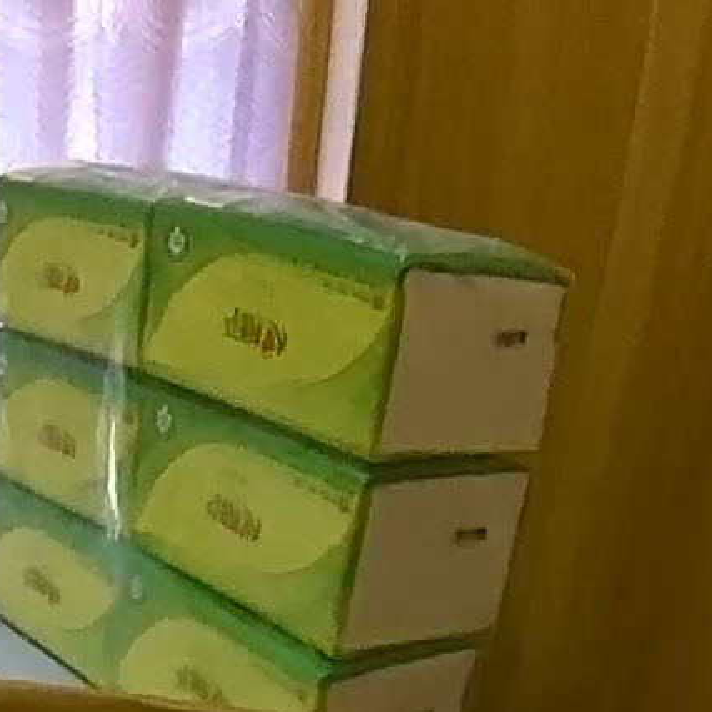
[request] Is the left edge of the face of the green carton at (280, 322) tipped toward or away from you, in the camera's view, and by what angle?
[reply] Away from me by 47°
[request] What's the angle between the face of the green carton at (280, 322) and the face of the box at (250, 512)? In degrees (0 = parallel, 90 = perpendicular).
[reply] 1°
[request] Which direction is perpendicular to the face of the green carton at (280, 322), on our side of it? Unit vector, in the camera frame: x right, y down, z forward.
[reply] x=-0.69, y=0.00, z=-0.72
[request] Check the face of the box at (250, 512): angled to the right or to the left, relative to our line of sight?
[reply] To the left
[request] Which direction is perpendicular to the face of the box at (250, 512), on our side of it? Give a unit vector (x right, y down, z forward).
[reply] x=-0.70, y=0.01, z=-0.71
